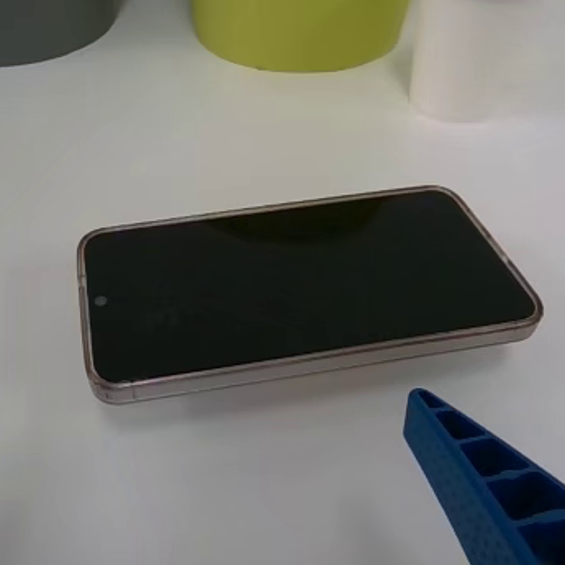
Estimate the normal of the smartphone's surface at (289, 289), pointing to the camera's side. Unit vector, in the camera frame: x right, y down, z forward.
[0.08, -0.69, -0.72]
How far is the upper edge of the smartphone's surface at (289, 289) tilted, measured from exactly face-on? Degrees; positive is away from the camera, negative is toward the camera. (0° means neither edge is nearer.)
43
